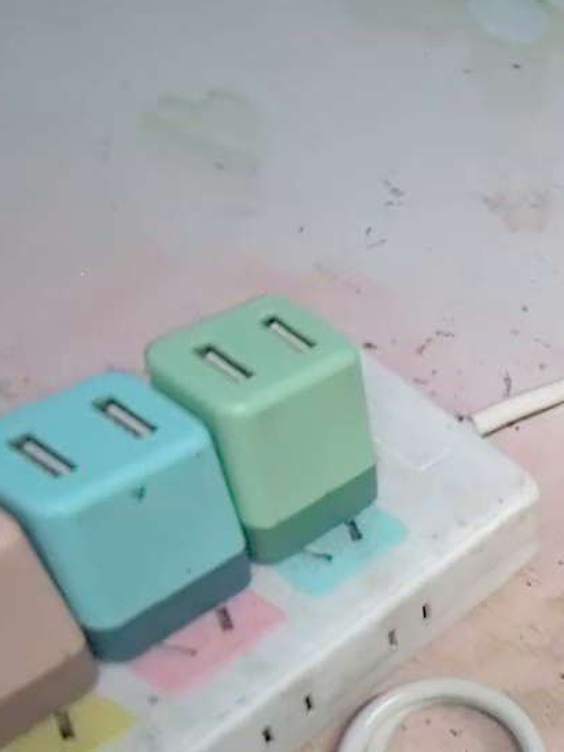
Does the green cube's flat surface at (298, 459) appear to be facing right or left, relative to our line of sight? Right
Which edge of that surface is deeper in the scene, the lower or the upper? Lower
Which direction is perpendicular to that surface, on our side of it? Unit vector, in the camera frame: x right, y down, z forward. x=0.66, y=0.42, z=-0.62
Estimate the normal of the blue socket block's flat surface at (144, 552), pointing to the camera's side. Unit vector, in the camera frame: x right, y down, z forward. x=0.65, y=0.42, z=-0.63
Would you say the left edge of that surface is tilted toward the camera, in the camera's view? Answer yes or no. Yes
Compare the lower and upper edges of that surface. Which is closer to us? Upper
